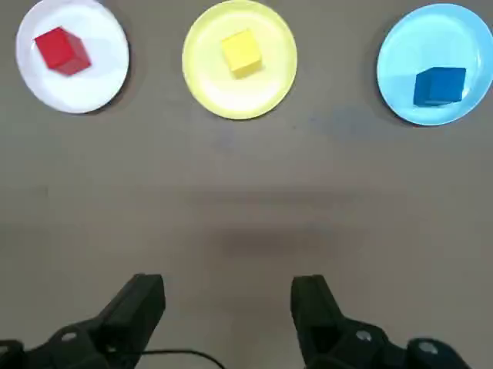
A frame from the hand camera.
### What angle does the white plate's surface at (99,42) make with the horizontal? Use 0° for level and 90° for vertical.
3°

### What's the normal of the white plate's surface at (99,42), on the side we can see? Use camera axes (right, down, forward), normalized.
x=-0.04, y=0.10, z=-0.99

